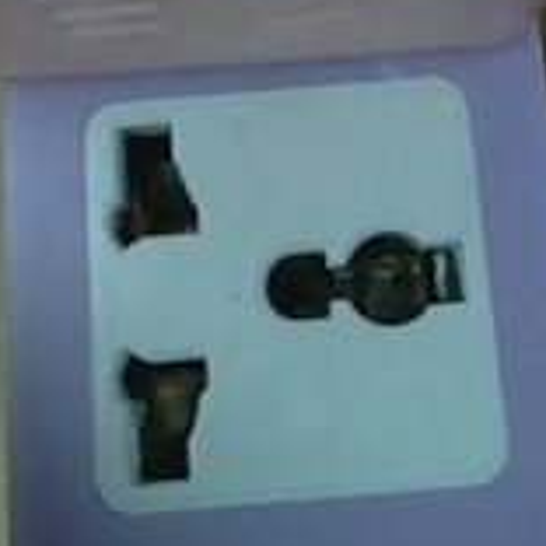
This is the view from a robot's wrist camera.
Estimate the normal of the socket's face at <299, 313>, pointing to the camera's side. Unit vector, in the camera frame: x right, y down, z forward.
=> (-0.04, -0.06, -1.00)
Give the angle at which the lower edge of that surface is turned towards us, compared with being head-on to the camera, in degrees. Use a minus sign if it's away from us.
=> 2
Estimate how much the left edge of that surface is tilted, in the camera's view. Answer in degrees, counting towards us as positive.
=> -1
